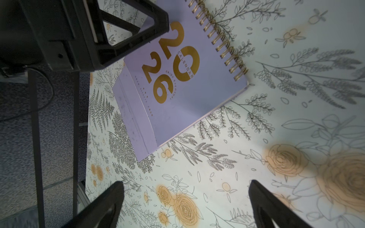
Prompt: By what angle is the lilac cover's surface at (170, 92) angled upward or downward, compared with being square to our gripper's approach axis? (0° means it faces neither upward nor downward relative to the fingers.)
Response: upward by 20 degrees

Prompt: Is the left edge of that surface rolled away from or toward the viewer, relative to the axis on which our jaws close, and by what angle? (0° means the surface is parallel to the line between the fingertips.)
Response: away from the viewer by 34 degrees

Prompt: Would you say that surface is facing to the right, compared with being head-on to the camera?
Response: no

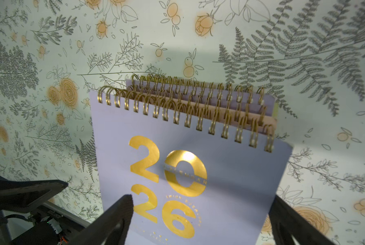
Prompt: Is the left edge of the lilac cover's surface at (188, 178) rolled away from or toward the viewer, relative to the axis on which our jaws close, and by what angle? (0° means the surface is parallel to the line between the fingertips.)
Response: away from the viewer by 19 degrees

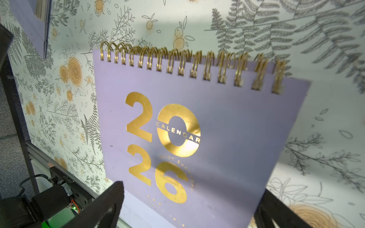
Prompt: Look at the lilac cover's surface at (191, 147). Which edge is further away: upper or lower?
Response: the lower edge

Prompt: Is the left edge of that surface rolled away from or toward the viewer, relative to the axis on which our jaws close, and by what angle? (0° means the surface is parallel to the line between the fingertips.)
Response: away from the viewer by 27 degrees

